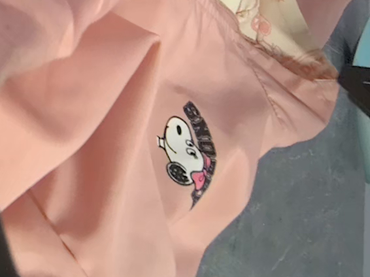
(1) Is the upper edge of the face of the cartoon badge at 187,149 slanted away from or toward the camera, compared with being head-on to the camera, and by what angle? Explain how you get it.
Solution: Normal (right, down, forward): [0.74, -0.06, -0.67]
Result: 4 deg away from the camera.
